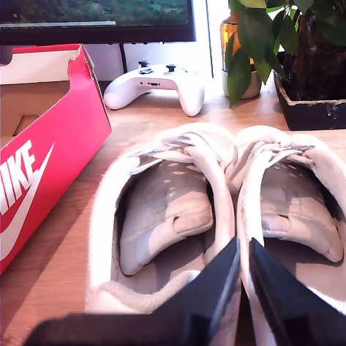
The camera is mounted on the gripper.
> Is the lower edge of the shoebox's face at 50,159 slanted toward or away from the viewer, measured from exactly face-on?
away from the viewer
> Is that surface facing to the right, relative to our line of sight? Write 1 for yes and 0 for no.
1
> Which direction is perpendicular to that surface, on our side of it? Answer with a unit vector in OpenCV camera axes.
(0.98, 0.09, -0.20)
